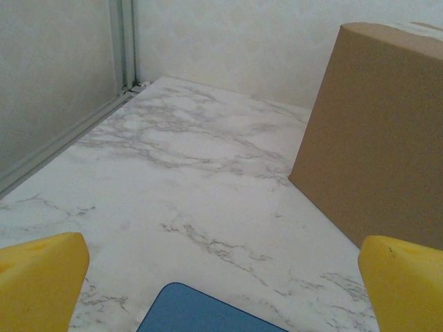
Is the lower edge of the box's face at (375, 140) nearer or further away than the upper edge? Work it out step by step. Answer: Normal (right, down, forward): x=-0.87, y=0.22, z=-0.44
Result: further away
